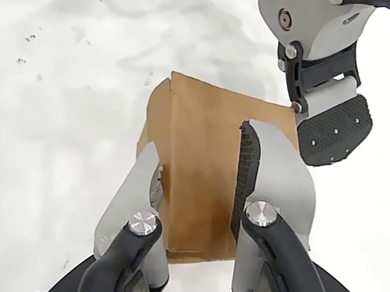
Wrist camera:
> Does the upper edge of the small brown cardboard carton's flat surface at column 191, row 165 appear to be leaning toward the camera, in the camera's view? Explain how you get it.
Normal (right, down, forward): x=0.52, y=-0.26, z=-0.81
Result: no
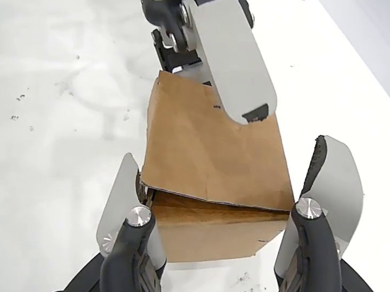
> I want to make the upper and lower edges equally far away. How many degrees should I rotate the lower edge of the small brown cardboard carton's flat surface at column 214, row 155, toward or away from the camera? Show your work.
Normal (right, down, forward): x=0.24, y=-0.52, z=-0.82
Result: turn it 31 degrees away from the camera
